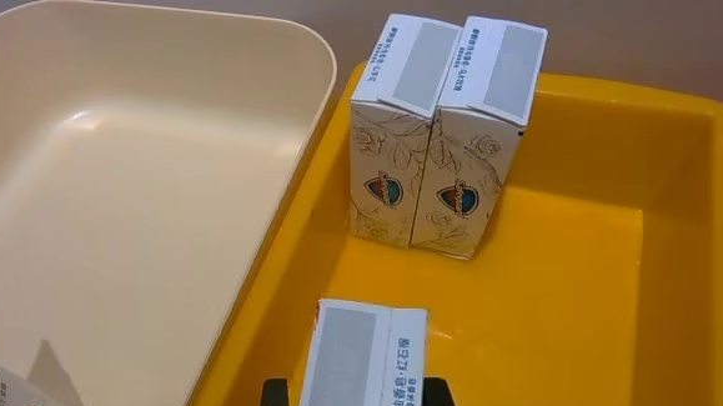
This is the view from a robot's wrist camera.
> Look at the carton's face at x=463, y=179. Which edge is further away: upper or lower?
Lower
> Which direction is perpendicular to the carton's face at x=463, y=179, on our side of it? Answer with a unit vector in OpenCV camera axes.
[-0.31, 0.74, -0.60]
